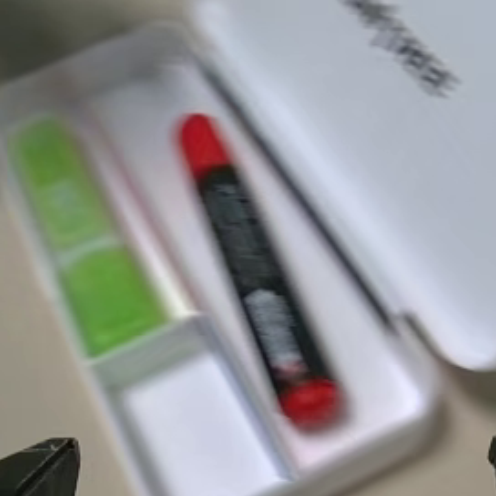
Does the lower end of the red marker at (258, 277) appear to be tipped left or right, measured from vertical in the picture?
right
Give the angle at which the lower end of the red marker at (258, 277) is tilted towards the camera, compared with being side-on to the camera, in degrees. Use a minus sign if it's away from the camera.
39
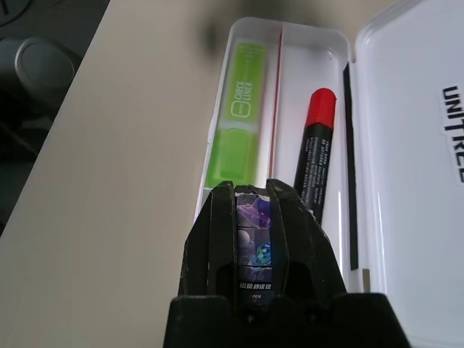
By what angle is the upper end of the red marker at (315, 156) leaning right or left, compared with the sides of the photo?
7° right
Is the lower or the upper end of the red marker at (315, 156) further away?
upper
